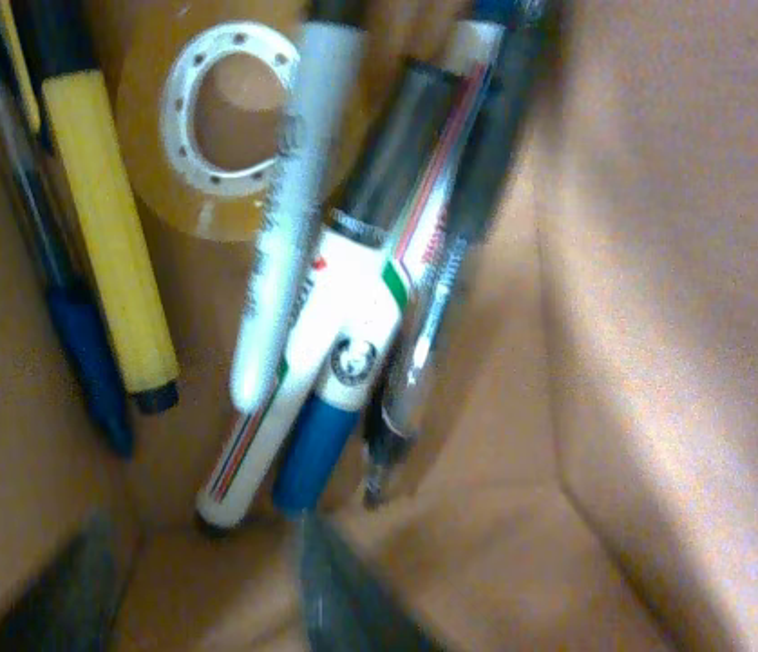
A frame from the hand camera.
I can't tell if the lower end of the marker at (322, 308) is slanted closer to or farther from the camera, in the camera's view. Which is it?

Farther.

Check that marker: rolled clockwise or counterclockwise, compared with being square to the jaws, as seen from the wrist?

CW.

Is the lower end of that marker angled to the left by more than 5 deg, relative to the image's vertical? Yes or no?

Yes.

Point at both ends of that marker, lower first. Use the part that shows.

(216, 530) and (436, 68)

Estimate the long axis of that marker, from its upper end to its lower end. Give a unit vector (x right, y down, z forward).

x=-0.43, y=0.85, z=0.31

